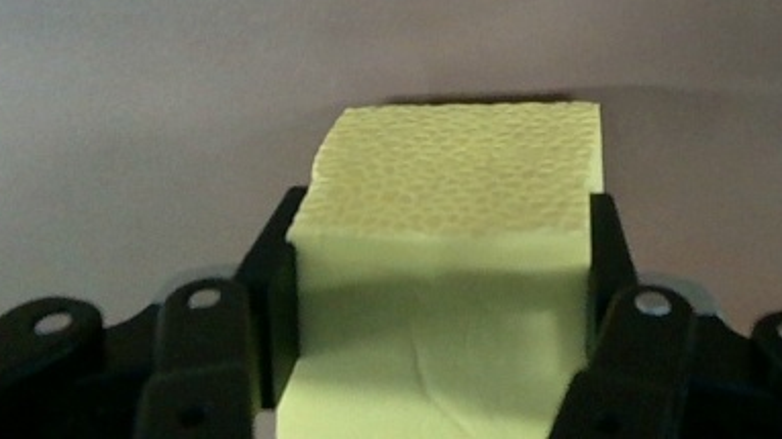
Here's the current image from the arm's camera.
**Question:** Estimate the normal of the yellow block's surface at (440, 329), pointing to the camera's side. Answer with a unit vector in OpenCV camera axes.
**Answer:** (-0.23, 0.37, -0.90)

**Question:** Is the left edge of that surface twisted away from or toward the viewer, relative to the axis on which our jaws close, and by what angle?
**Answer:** away from the viewer by 6°

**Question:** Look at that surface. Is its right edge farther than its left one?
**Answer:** no

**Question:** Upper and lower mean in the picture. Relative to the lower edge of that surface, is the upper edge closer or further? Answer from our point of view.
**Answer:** closer

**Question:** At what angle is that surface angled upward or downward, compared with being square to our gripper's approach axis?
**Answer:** upward by 1°

